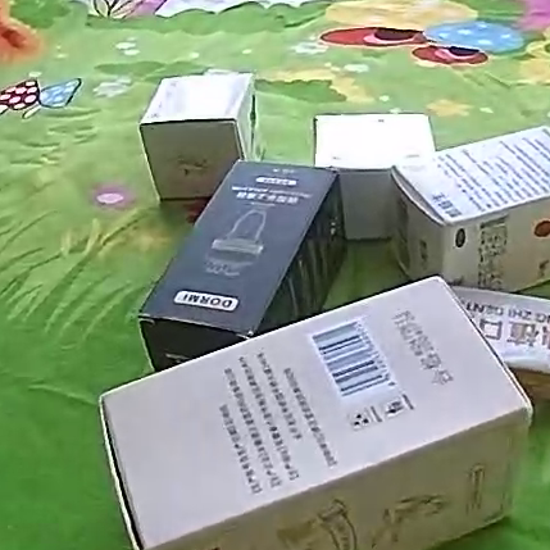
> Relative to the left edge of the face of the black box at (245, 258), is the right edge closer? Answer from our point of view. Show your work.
Normal (right, down, forward): [-0.14, -0.74, -0.66]
Result: yes
